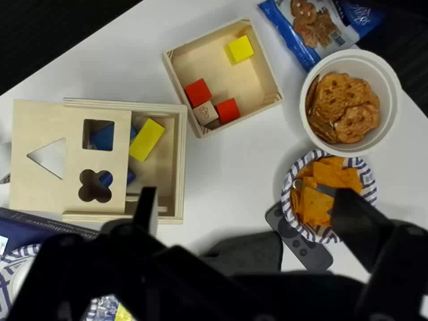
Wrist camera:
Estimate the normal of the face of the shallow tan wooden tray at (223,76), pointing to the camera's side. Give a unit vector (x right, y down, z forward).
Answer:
(0.19, 0.06, -0.98)
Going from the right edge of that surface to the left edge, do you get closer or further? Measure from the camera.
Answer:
Closer.
